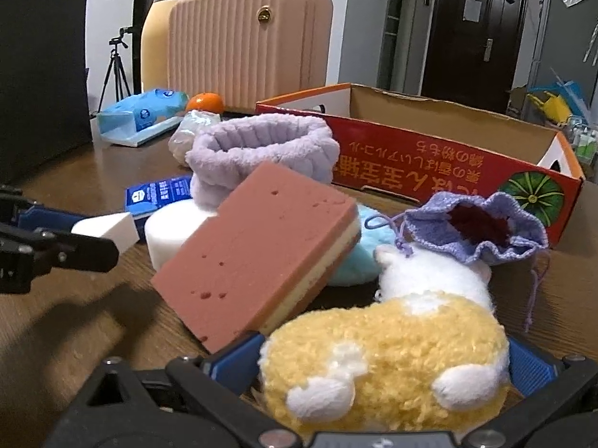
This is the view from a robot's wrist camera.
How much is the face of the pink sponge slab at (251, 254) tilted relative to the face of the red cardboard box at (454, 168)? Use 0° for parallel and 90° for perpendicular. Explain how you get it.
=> Normal (right, down, forward): x=-0.24, y=-0.60, z=-0.76
Other normal: x=-0.54, y=0.46, z=-0.71
Result: 67°
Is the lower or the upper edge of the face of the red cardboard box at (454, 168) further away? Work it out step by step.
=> Normal (right, down, forward): x=-0.54, y=0.46, z=-0.71
Result: lower
